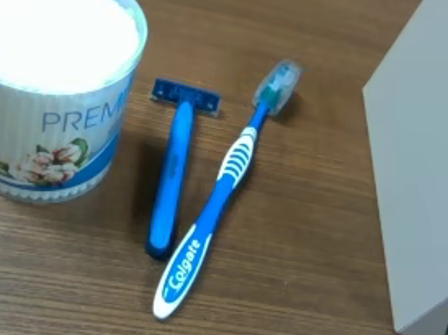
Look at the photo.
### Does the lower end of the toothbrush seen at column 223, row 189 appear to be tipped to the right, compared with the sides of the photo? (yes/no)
No.

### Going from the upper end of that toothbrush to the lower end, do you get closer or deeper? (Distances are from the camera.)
Closer.

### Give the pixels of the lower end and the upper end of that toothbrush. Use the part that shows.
column 158, row 319 and column 288, row 60

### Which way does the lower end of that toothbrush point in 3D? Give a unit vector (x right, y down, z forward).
(-0.34, 0.66, -0.67)

